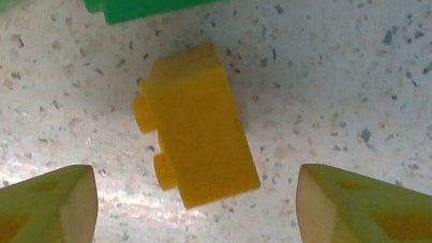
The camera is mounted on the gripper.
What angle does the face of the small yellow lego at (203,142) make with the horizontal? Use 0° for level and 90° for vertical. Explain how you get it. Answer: Normal (right, down, forward): [0.07, 0.35, -0.93]
Up: [0.07, 0.34, -0.94]
Result: 1°
